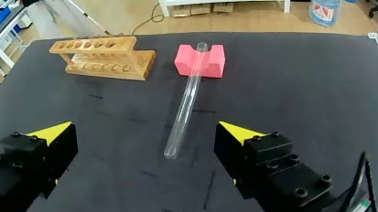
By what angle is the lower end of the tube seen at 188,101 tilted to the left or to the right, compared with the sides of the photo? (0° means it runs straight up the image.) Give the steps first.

Ends: lower 169,158; upper 204,42
Result: 17° left

